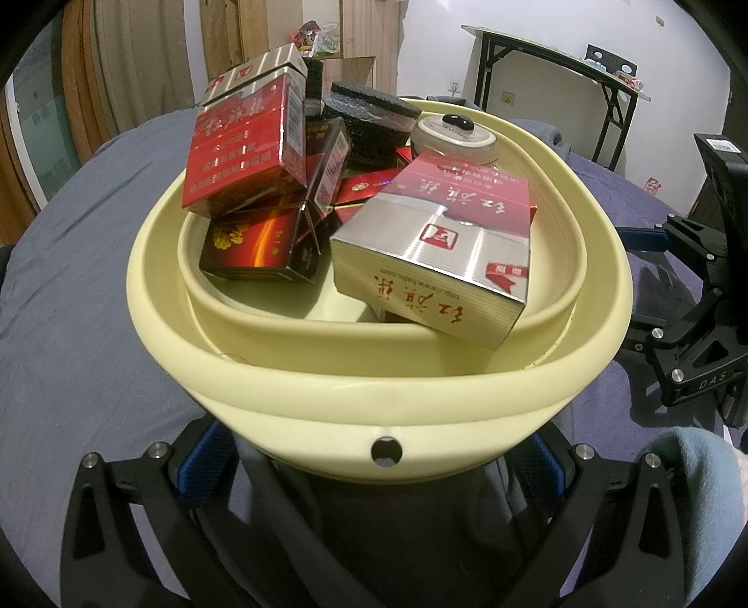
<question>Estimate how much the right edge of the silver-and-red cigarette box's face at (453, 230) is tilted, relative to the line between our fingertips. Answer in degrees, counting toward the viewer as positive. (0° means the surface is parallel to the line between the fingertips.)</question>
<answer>2</answer>
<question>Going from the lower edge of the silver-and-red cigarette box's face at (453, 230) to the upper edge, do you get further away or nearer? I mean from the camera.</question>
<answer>further away</answer>
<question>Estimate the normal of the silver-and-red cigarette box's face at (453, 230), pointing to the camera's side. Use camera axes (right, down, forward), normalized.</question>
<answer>x=-0.01, y=-0.62, z=-0.78</answer>
